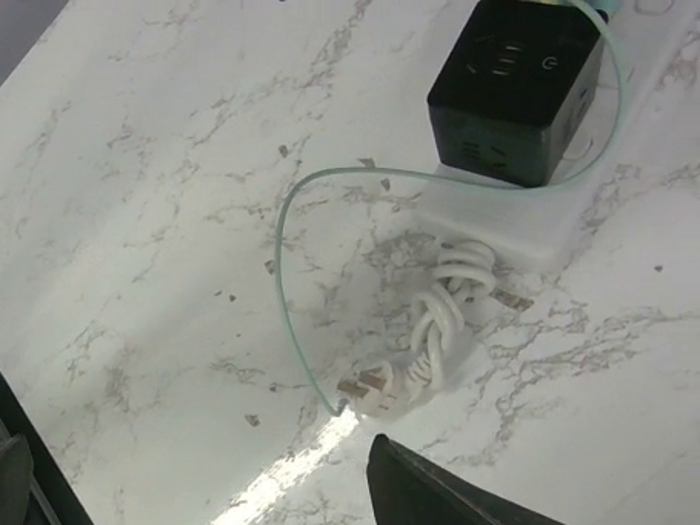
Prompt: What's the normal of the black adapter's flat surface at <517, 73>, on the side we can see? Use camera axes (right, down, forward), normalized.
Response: x=-0.25, y=-0.32, z=-0.92

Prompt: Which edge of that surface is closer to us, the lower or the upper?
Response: The lower edge

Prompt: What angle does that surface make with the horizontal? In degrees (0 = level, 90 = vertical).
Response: 2 degrees

